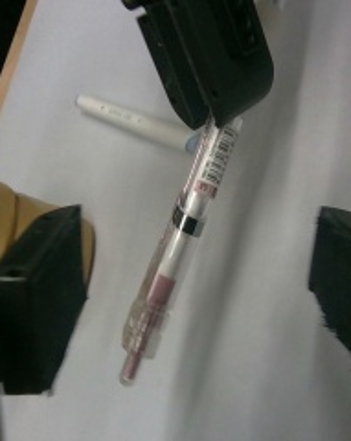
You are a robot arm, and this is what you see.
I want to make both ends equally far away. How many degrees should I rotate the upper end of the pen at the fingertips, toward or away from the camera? turn it 5 degrees away from the camera
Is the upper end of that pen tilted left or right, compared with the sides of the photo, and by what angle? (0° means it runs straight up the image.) 22 degrees right
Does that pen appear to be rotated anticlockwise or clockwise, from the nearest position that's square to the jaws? clockwise
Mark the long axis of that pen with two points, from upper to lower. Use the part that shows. (230, 114) and (119, 382)
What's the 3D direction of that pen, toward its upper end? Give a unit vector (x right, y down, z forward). x=0.38, y=-0.92, z=-0.01
